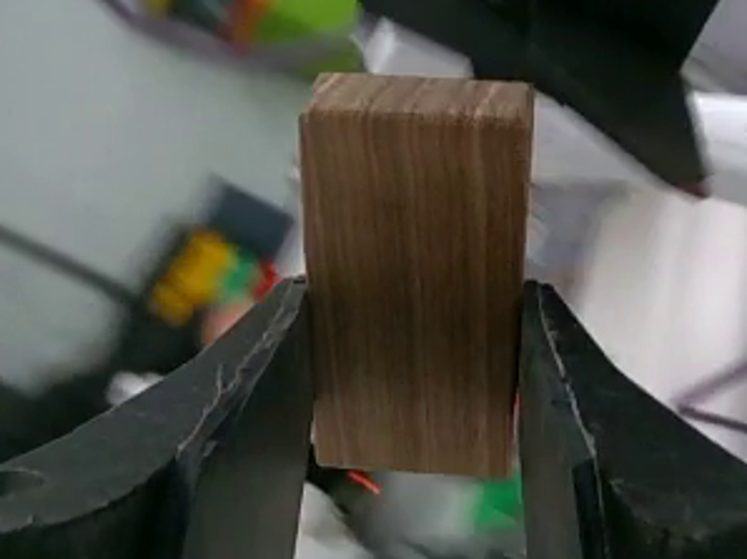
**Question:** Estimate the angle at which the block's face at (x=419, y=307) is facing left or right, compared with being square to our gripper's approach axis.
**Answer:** Left by 4°.

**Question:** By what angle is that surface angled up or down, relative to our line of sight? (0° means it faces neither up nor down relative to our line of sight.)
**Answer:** Down by 32°.

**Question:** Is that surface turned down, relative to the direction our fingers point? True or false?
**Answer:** False.

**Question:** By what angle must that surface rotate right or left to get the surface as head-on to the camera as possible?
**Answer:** Turn it right by 7°.

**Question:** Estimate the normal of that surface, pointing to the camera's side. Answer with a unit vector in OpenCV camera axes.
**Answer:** x=-0.15, y=0.50, z=-0.85

